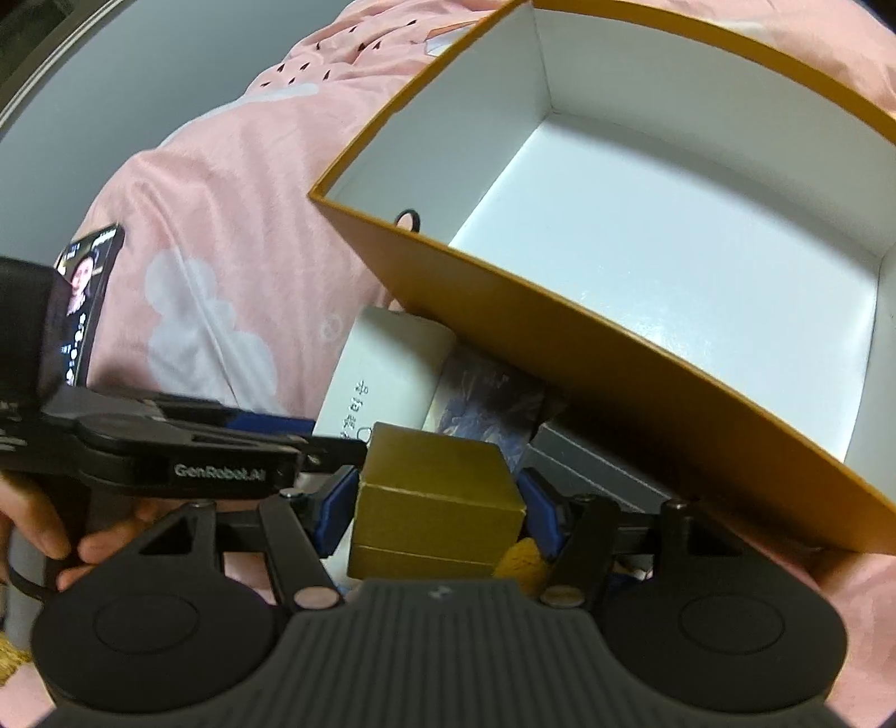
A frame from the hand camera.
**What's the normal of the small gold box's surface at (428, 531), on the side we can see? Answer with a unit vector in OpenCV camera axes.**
(-0.01, 0.23, -0.97)

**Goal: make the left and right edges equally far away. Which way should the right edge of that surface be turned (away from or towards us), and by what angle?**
Turn it away from us by 4 degrees

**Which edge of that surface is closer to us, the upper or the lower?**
The upper edge

